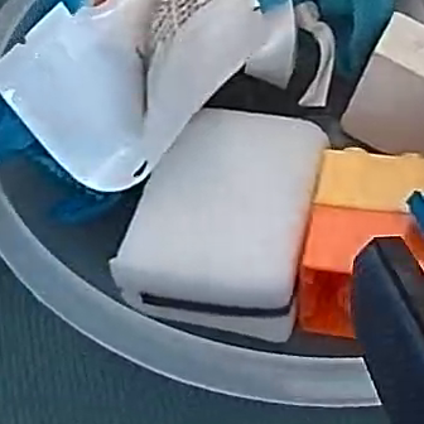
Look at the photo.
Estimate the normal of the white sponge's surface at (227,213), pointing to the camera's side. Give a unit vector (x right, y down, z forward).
(-0.13, -0.51, -0.85)
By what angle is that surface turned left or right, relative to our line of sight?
left by 8°
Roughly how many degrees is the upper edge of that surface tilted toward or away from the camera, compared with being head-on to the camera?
away by 30°
